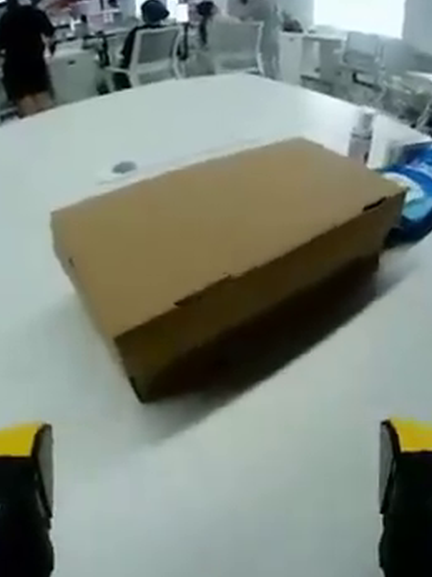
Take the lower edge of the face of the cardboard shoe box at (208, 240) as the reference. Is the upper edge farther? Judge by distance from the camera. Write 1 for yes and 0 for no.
1
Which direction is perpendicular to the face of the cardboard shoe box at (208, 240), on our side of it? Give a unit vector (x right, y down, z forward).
[0.00, -0.68, -0.73]
